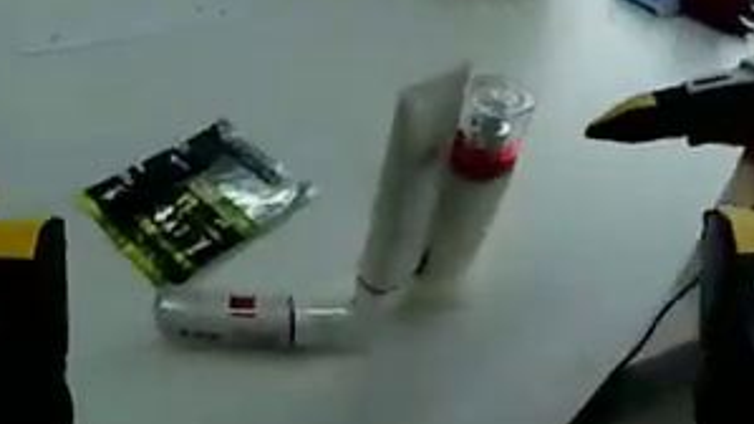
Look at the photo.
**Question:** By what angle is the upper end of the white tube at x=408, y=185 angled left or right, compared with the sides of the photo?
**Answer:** 14 degrees right

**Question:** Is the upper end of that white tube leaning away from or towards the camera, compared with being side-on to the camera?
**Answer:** towards

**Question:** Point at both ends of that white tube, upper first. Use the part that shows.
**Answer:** x=438, y=58 and x=376, y=311

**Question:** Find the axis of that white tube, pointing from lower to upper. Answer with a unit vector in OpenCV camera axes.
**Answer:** (0.15, -0.72, -0.68)

